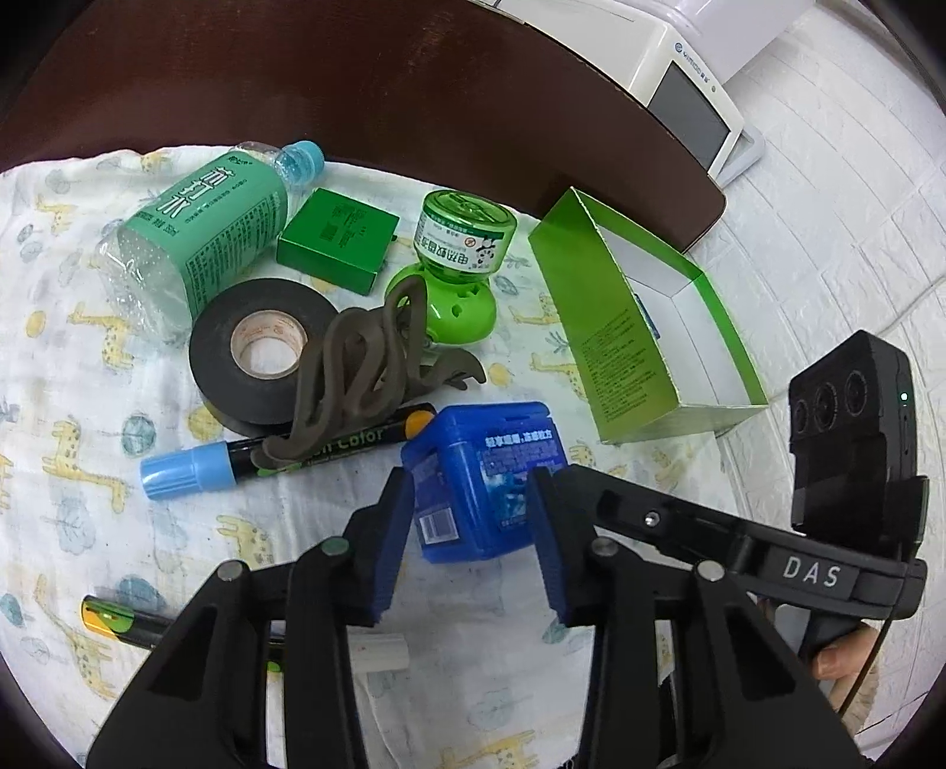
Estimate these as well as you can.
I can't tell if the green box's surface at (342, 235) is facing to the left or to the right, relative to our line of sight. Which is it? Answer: right
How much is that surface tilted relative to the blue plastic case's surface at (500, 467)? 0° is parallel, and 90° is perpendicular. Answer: 2°
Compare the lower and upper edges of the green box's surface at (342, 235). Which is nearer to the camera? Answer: lower
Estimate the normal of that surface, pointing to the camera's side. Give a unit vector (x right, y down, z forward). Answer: x=0.48, y=-0.41, z=-0.77
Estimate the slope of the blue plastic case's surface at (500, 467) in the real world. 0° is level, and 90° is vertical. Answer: 4°
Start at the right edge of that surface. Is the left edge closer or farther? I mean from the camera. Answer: closer
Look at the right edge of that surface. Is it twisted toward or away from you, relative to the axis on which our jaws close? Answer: away
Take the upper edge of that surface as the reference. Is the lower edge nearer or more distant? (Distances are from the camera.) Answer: nearer
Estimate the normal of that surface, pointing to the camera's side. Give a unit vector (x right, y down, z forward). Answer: x=0.46, y=-0.40, z=-0.79
